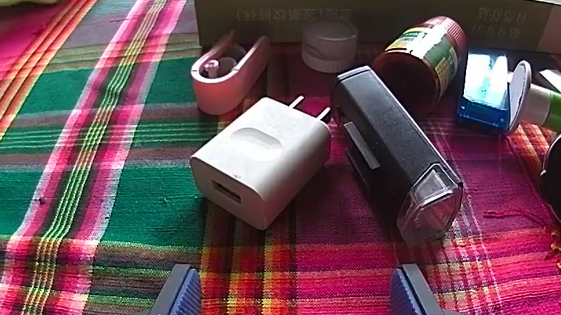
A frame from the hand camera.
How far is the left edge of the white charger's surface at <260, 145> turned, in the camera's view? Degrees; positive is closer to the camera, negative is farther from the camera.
-4

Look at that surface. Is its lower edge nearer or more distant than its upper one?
nearer

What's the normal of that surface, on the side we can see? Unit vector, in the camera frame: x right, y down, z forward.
(-0.02, -0.71, -0.71)

